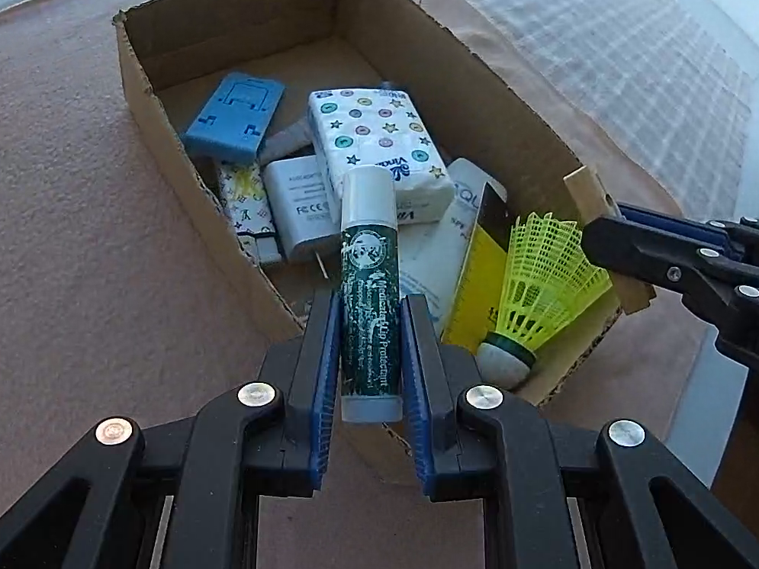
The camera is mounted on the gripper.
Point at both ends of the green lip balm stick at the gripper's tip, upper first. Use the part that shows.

(370, 165) and (370, 424)

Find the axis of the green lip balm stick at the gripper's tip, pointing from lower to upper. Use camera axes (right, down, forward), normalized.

x=-0.01, y=-0.93, z=0.38

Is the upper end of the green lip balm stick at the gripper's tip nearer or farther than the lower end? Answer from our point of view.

Farther

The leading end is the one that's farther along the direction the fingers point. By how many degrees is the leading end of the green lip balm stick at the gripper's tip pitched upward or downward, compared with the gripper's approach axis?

40° up

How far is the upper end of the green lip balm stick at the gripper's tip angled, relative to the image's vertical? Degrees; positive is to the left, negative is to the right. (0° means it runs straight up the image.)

0

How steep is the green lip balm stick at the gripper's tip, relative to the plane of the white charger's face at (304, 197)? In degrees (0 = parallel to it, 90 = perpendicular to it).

1°

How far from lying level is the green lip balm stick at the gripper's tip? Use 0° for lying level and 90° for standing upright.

1°

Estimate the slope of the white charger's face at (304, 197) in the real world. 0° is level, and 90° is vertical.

5°

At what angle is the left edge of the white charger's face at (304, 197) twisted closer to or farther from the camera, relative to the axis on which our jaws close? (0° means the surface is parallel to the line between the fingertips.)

11° closer

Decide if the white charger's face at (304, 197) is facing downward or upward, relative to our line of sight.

Up

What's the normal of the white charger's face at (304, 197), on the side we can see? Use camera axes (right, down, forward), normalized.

x=0.22, y=-0.38, z=-0.90

